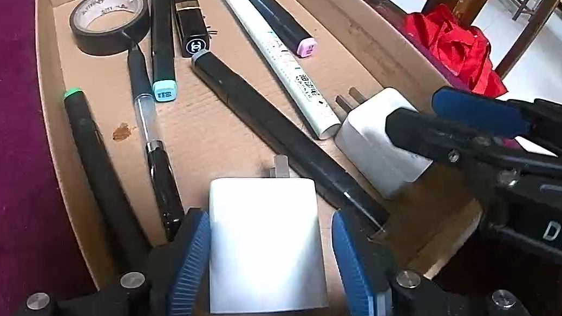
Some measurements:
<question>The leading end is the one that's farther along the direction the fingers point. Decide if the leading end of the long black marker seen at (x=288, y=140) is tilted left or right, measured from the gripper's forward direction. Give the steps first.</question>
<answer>Ends: left (x=193, y=56); right (x=383, y=225)
Axis, right to left (right, down, forward): [-0.72, -0.66, 0.23]
Fingers: [-0.04, -0.35, 0.94]
Result: Left.</answer>
